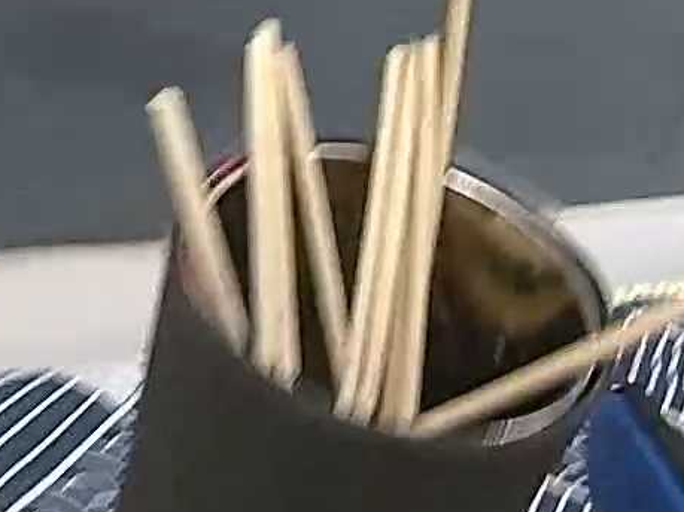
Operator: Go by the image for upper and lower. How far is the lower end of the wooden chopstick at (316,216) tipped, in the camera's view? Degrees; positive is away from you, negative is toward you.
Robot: 12
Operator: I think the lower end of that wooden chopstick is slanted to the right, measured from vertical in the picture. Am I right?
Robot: yes
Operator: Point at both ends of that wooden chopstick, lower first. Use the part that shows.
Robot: (345,390) and (286,42)
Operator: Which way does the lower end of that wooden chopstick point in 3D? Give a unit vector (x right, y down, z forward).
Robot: [0.16, 0.96, 0.24]
